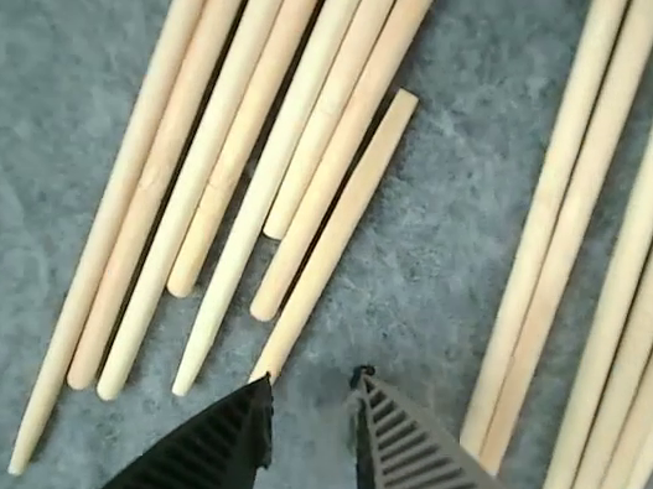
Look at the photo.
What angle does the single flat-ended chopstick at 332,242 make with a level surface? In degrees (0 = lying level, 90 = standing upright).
2 deg
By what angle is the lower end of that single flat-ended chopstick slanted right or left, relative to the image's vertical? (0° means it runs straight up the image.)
27 deg left
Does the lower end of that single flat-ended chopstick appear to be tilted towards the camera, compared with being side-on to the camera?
no
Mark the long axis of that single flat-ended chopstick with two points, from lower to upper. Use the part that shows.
261,382 and 409,92
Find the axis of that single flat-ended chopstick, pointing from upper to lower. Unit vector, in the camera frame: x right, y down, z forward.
x=-0.44, y=0.87, z=0.24
